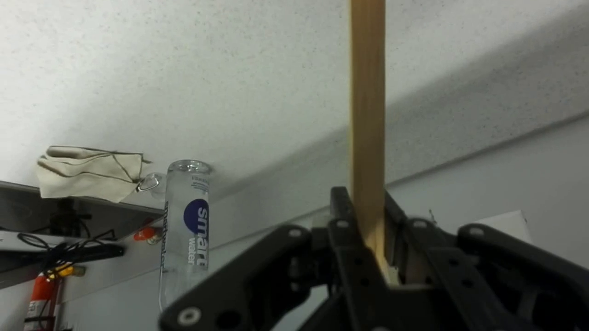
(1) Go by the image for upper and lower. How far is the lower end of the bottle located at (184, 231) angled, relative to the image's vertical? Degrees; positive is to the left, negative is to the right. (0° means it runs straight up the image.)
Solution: 4
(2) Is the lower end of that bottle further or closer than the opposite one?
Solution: Closer.
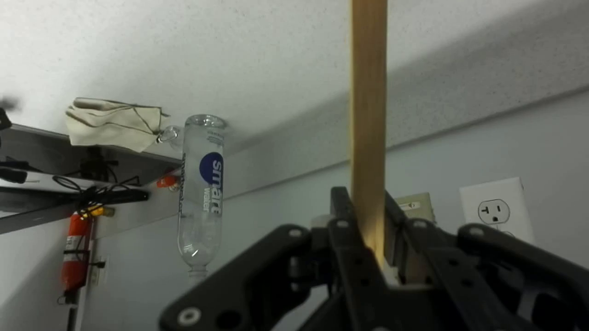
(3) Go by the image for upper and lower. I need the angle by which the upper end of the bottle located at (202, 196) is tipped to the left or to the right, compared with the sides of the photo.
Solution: 2 degrees right.
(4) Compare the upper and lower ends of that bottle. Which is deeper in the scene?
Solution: Upper.
